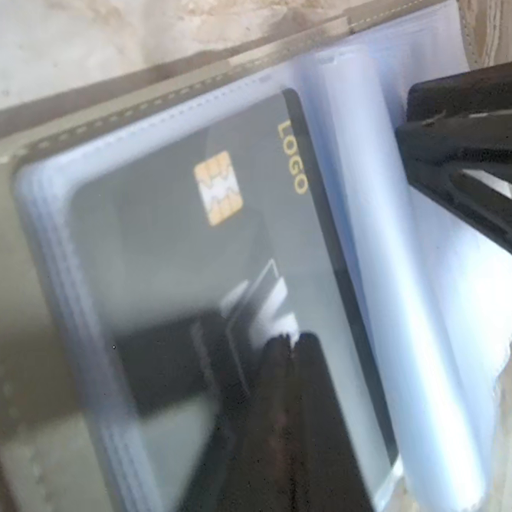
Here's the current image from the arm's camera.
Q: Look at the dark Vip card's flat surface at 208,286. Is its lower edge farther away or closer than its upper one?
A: Farther away.
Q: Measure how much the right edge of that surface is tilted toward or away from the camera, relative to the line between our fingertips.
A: 42° away from the camera.
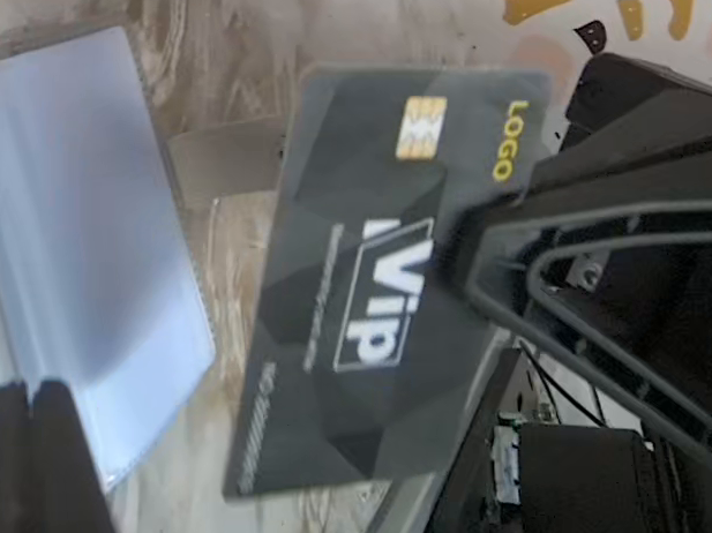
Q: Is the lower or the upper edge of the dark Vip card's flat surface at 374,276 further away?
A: The lower edge.
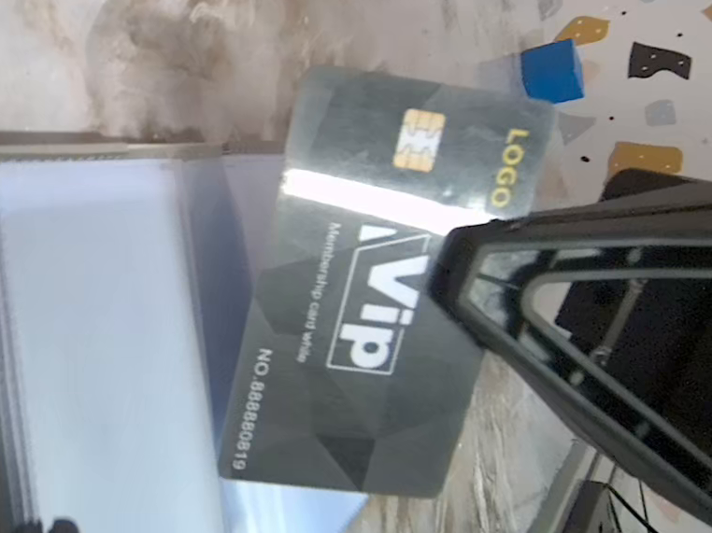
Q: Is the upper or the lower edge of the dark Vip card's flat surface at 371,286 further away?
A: The lower edge.
